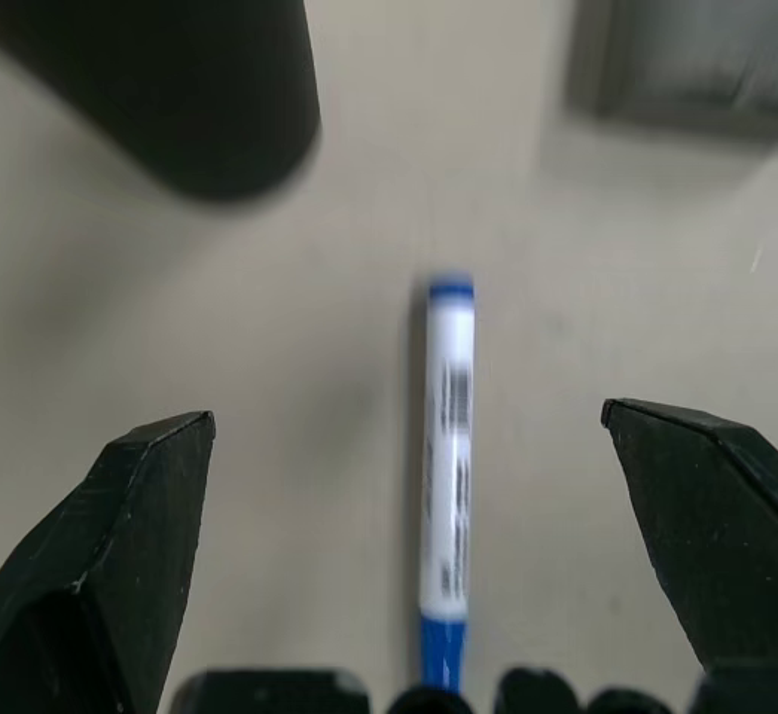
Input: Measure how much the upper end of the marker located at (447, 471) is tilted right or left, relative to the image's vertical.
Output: Right by 2 deg.
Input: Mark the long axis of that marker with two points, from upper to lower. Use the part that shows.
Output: (453, 275) and (440, 690)
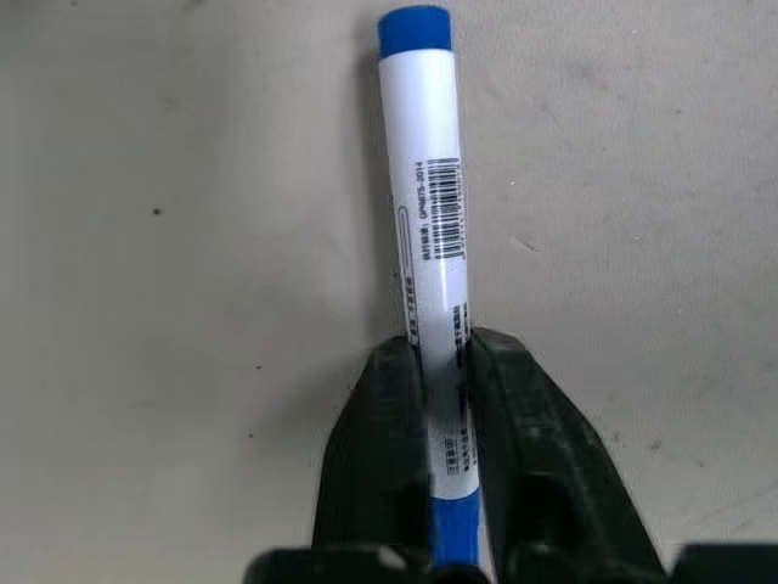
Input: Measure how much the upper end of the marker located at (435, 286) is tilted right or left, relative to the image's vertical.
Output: Left by 5 deg.
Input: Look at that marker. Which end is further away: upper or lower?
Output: Lower.
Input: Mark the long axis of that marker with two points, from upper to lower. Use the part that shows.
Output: (408, 7) and (461, 564)
